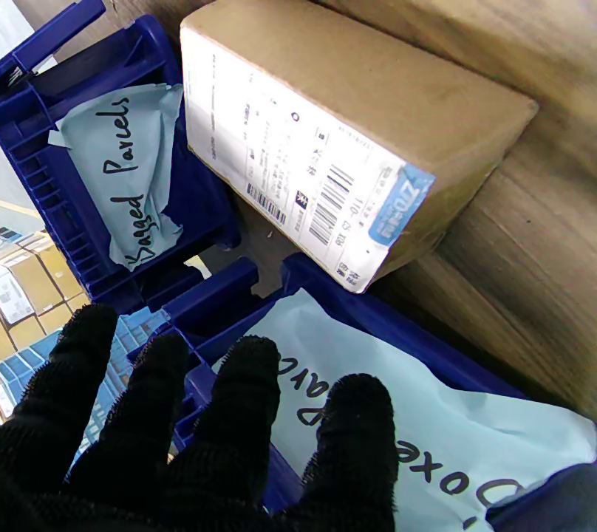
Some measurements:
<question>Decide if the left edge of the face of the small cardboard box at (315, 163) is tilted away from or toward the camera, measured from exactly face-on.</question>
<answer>Away.</answer>
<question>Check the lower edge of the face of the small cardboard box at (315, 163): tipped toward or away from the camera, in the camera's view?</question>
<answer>Away.</answer>
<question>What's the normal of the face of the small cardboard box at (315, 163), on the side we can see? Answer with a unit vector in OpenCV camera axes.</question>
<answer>(-0.73, 0.48, -0.49)</answer>
